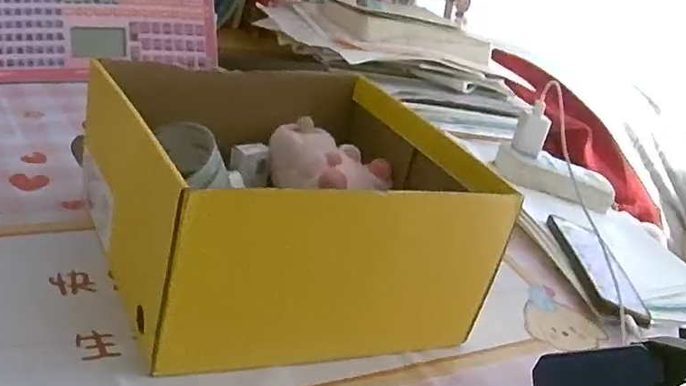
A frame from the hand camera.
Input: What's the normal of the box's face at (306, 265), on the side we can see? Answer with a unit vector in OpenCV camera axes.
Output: (0.48, 0.48, -0.74)
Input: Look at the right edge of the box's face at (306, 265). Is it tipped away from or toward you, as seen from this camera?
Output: Away from me.
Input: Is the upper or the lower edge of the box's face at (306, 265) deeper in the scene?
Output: The lower edge.
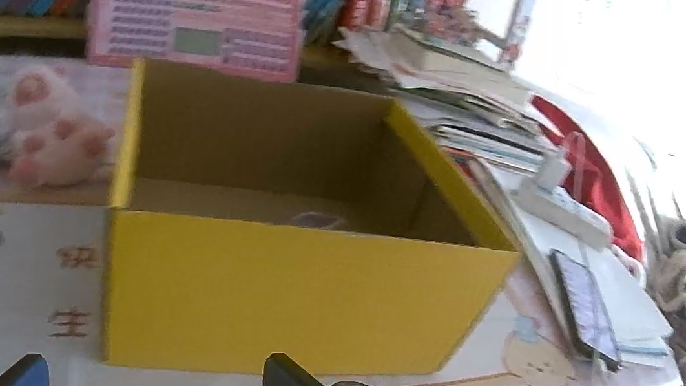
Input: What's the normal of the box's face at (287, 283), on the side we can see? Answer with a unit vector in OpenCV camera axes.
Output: (0.29, 0.57, -0.77)
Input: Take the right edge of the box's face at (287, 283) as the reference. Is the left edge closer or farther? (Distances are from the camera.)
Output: Closer.
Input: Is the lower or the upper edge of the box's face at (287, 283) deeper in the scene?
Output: The lower edge.
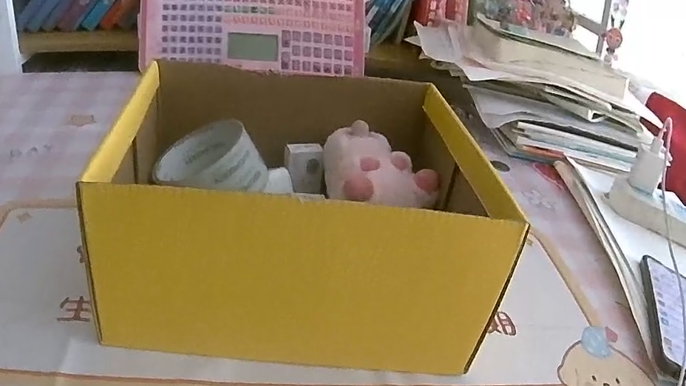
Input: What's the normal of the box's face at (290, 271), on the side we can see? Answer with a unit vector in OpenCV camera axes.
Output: (0.10, 0.51, -0.85)
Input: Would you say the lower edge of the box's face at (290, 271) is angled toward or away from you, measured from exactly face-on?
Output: Away from me.
